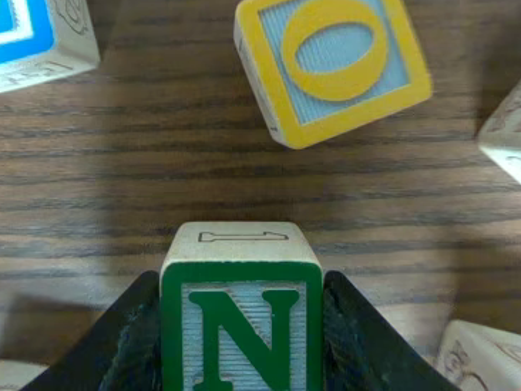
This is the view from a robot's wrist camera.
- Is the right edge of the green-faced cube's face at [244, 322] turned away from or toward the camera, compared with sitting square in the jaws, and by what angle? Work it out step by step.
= Normal (right, down, forward): (0.08, 0.08, -0.99)
Line between the fingertips: (1.00, 0.01, 0.06)
Result: Away by 1°.
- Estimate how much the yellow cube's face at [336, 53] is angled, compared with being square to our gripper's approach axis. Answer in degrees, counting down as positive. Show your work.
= Normal (right, down, forward): (0.08, 0.16, -0.98)
Fingers: (-0.04, -0.55, 0.83)
Result: -24
